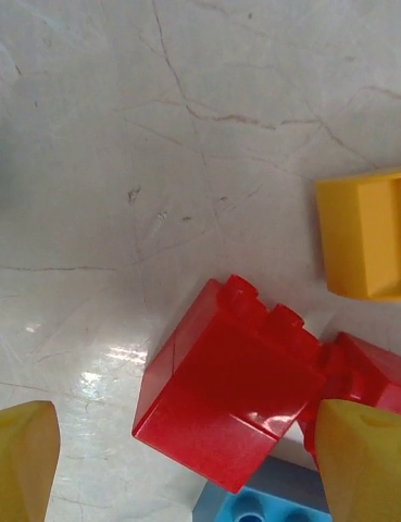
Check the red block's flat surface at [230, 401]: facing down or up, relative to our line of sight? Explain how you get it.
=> Normal (right, down, forward): [0.00, 0.22, -0.97]
Result: Down.
